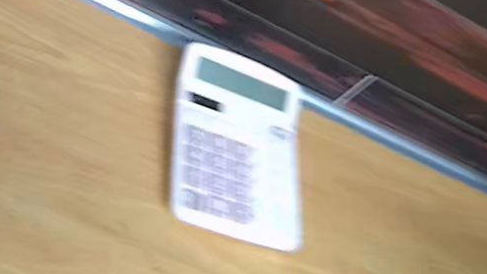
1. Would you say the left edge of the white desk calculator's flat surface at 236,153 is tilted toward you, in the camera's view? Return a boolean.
true
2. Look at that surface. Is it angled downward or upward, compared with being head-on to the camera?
upward
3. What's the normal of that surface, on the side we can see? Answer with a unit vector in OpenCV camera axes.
[0.56, -0.42, -0.72]
